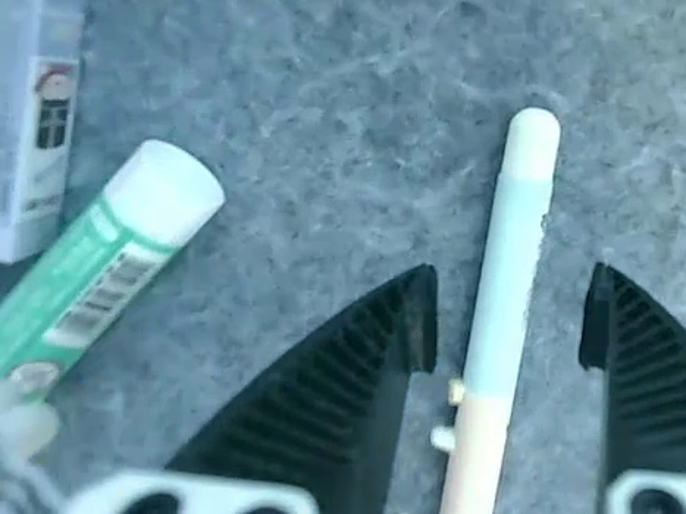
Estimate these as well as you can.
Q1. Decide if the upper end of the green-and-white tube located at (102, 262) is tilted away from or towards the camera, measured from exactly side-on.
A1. towards

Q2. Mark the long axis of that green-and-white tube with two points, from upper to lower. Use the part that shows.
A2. (192, 156) and (1, 384)

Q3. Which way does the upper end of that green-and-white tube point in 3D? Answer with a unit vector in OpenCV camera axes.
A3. (0.62, -0.70, -0.34)

